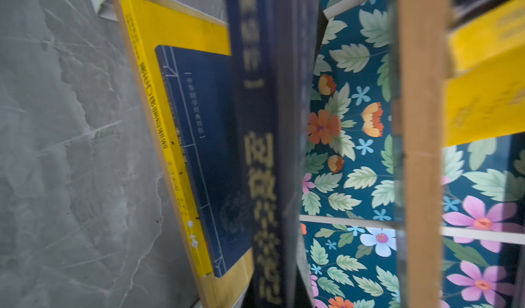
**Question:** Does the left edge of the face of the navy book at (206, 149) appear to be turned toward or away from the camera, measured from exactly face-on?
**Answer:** toward

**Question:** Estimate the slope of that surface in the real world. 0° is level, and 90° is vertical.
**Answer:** 5°

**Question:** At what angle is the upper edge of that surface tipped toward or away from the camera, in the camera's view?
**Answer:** 2° away

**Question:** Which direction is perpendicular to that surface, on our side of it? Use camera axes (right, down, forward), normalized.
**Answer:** x=0.77, y=0.00, z=-0.64

